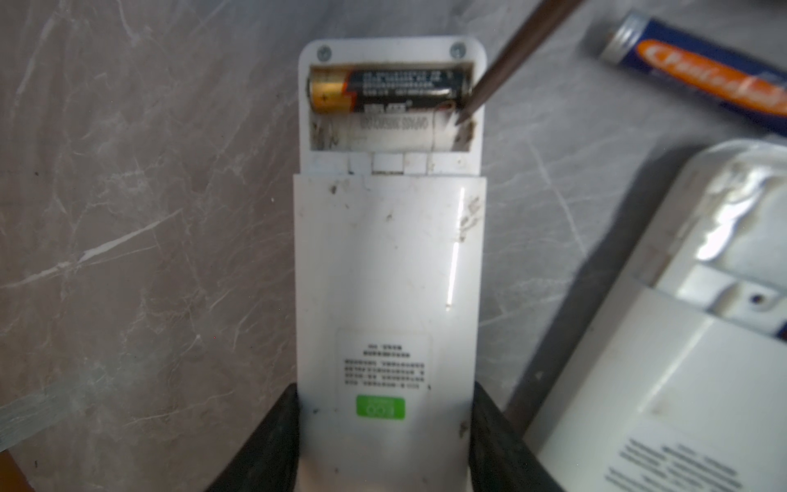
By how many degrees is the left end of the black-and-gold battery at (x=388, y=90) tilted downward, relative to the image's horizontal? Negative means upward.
1
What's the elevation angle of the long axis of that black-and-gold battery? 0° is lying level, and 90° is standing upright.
18 deg
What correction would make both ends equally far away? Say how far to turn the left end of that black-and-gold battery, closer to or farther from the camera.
Turn it closer to the camera by 5 deg
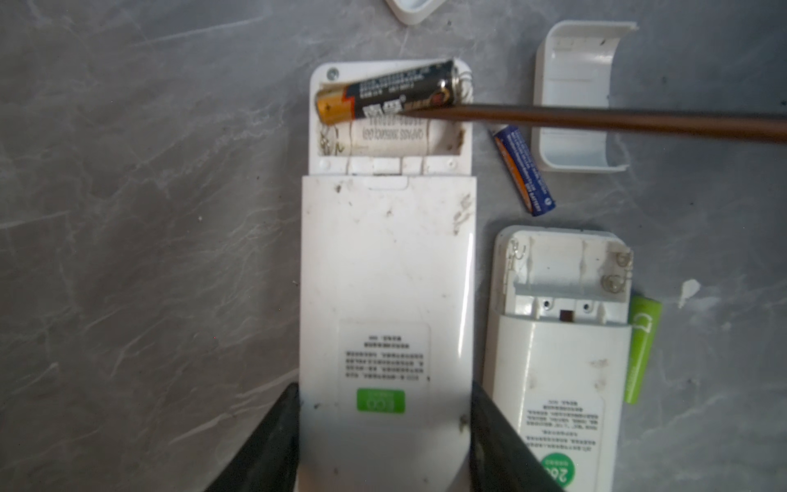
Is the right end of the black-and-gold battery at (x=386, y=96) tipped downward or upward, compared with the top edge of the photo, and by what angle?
Up by 12 deg
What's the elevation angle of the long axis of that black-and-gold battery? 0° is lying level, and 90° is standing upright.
9 deg
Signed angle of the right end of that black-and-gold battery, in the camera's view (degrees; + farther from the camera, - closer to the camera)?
-7
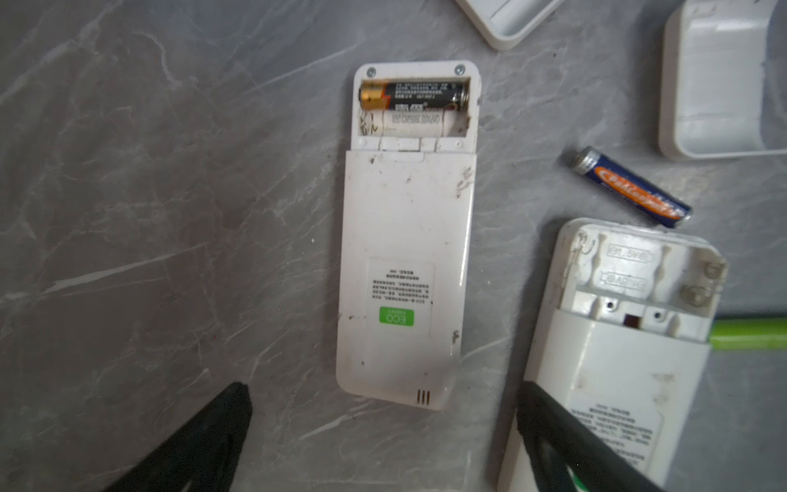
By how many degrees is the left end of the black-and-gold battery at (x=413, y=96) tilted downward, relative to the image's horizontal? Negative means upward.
0
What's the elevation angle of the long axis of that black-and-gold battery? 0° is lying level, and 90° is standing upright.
1 deg
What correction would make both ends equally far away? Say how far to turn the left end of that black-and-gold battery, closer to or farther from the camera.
Turn it closer to the camera by 6 deg
